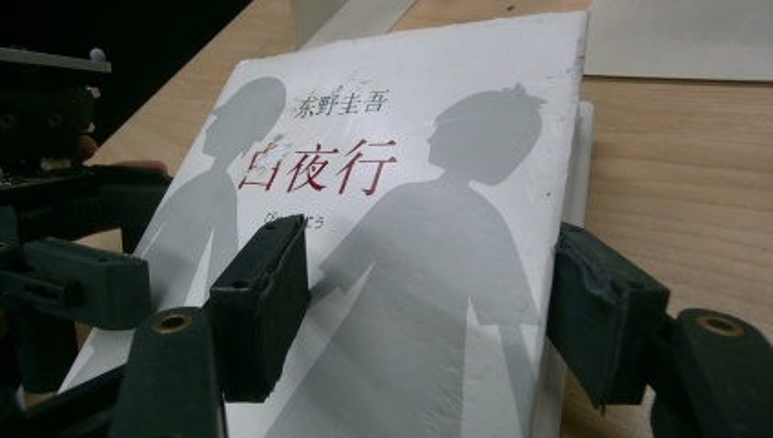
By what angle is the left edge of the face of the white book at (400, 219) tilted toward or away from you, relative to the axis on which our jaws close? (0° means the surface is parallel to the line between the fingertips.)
23° away from me
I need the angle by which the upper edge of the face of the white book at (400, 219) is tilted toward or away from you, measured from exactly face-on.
31° away from me
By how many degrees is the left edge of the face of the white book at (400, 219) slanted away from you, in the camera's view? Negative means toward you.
24
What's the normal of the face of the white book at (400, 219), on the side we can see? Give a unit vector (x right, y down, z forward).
(-0.38, -0.49, -0.79)
